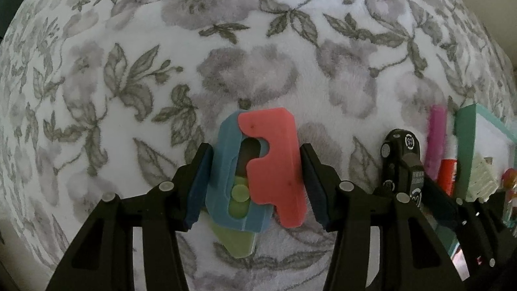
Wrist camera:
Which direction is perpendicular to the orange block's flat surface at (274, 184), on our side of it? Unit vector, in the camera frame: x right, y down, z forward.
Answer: x=-0.03, y=0.08, z=-1.00
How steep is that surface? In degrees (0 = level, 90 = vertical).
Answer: 8 degrees
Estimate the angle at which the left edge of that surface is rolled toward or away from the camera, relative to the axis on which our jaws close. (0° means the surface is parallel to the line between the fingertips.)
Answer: away by 4 degrees
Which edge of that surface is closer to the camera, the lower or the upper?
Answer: upper
